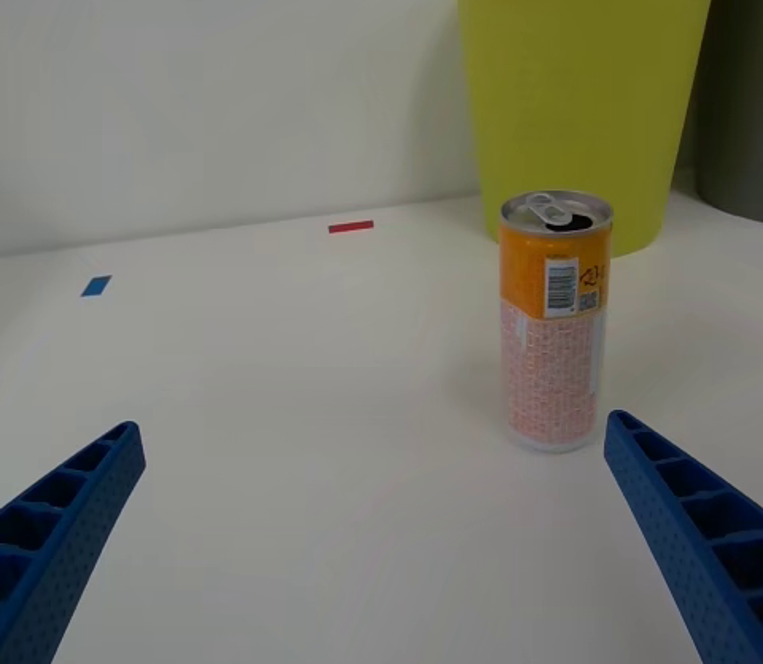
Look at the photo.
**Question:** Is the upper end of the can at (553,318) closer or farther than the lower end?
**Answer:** Closer

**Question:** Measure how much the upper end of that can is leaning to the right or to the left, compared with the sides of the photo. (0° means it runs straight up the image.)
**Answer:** 0°

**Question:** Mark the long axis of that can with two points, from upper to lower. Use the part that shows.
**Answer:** (553,190) and (552,450)

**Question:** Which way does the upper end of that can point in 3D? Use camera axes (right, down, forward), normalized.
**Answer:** [-0.11, -0.85, -0.52]

